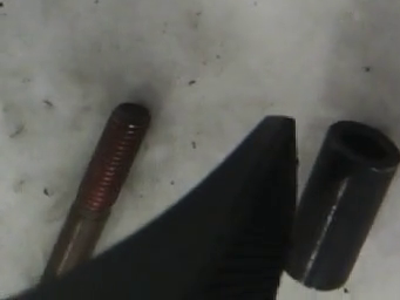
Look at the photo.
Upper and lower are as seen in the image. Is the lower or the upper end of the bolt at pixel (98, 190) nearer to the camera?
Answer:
Upper.
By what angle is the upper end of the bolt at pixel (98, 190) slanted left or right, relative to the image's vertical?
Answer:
24° right.
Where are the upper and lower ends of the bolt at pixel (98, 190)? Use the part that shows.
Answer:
(138, 104) and (55, 286)
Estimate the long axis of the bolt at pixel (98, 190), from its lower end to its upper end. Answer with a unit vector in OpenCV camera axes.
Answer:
[0.35, -0.79, -0.50]
